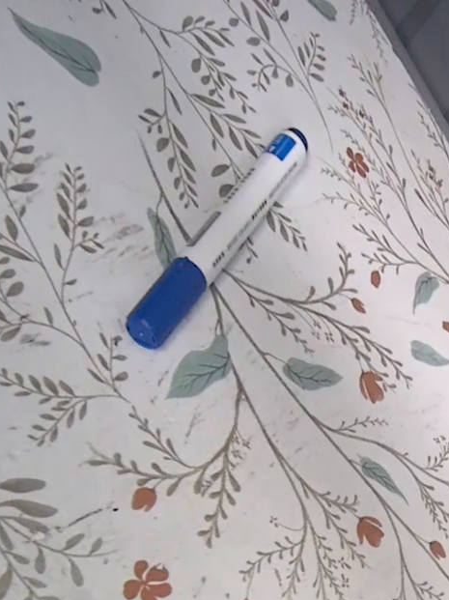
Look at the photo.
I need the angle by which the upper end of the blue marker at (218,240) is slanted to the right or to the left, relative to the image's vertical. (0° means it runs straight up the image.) Right by 39 degrees.
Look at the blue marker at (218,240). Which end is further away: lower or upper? Upper.
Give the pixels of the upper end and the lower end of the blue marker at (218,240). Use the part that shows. (303,135) and (136,342)
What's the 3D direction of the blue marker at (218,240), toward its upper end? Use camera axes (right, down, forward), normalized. x=0.50, y=-0.61, z=0.62
